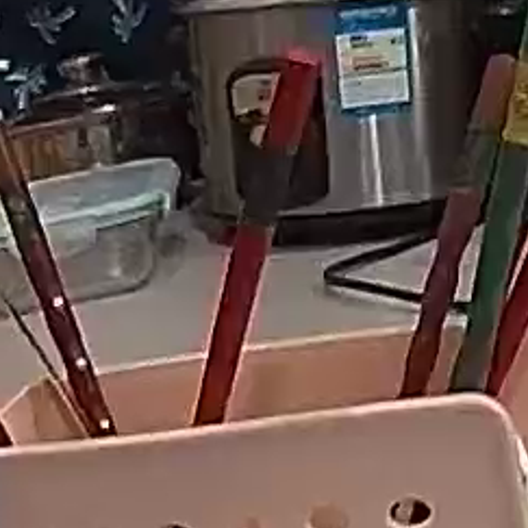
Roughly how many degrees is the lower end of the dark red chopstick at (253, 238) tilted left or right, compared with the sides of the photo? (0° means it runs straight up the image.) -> Left by 15°.
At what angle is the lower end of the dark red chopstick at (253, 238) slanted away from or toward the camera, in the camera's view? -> Away by 24°.
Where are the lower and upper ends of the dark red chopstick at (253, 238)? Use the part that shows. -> (207, 427) and (305, 51)
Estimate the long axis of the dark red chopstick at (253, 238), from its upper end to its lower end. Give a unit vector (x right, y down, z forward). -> x=-0.21, y=0.88, z=0.42
